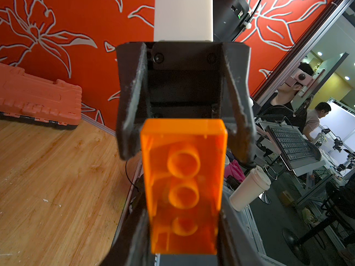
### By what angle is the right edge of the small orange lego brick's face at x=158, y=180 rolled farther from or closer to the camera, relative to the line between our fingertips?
farther by 1 degree

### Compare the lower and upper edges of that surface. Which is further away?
lower

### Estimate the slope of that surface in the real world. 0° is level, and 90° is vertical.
83 degrees

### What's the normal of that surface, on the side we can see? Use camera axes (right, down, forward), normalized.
[-0.02, 0.42, -0.91]

